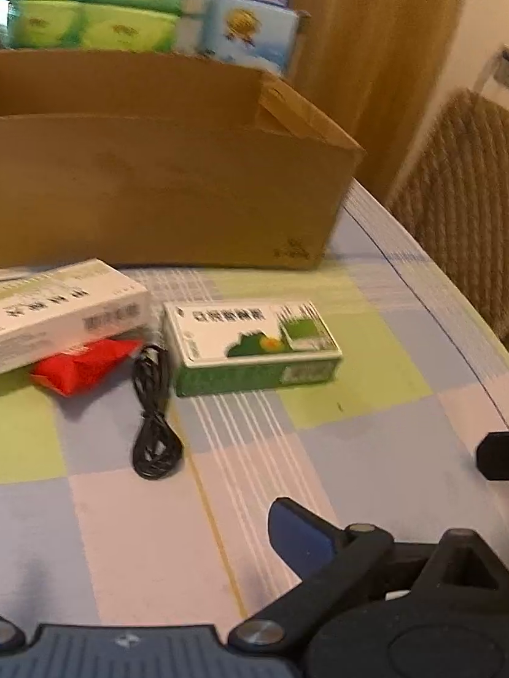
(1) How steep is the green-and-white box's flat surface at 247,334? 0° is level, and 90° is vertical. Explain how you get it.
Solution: Normal (right, down, forward): (0.29, -0.68, -0.68)
Up: (0.31, -0.67, -0.68)
Result: 1 deg
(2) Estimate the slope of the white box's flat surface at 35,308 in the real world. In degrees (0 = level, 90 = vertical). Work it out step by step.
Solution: Normal (right, down, forward): (0.10, -0.86, -0.50)
Up: (0.31, -0.67, -0.68)
Result: 19 deg
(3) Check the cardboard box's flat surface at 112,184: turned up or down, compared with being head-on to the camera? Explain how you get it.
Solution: Normal (right, down, forward): (0.29, 0.76, -0.58)
Result: Down
